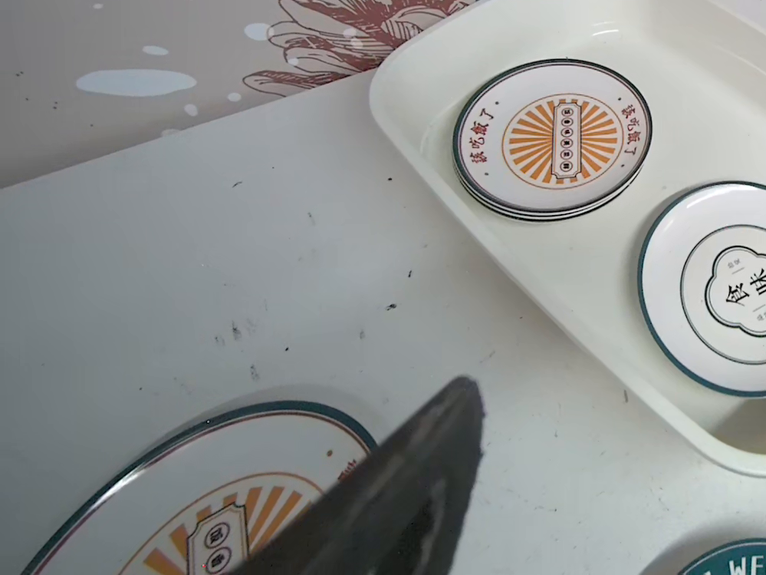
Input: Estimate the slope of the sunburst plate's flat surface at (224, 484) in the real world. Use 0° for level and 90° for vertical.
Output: 2°.
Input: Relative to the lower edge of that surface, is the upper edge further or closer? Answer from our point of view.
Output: Further.
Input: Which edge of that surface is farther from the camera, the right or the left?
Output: The left edge.
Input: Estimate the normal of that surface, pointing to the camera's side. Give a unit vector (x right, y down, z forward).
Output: (-0.30, -0.50, -0.81)
